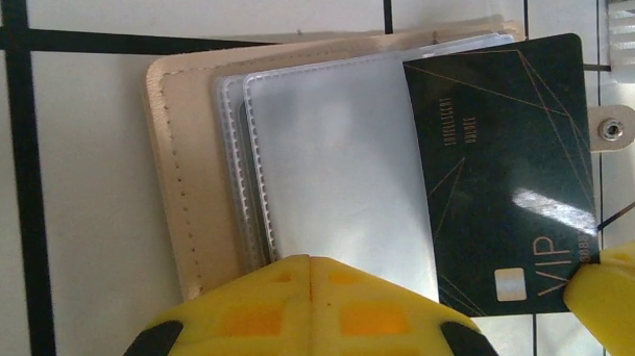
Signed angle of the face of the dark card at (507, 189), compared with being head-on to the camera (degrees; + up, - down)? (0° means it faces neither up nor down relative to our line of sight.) -16
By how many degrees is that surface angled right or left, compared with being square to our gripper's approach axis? left by 4°
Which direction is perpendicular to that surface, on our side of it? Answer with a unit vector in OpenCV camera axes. (-0.04, 0.24, -0.97)
